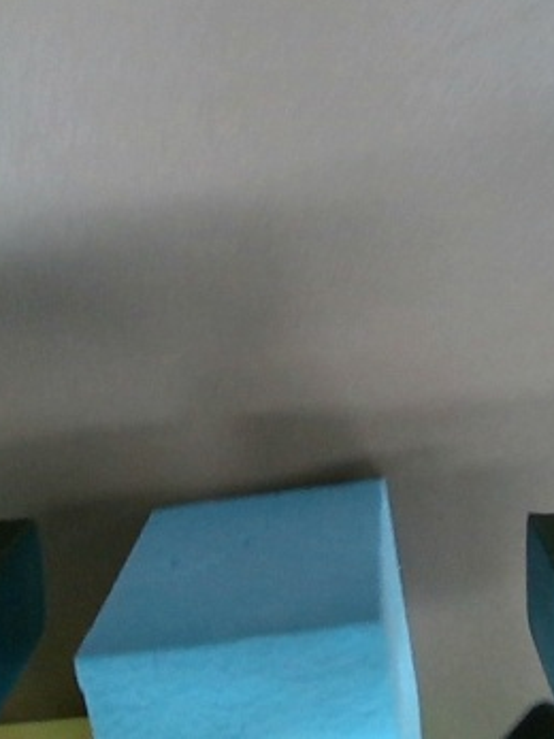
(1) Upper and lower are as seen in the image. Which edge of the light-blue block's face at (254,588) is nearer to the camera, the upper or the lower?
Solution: Lower.
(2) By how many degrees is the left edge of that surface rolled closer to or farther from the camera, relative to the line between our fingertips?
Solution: Farther by 8 deg.
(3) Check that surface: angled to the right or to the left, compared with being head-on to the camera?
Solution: Left.
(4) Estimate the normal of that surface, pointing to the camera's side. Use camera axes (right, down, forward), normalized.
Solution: [-0.16, -0.95, -0.25]
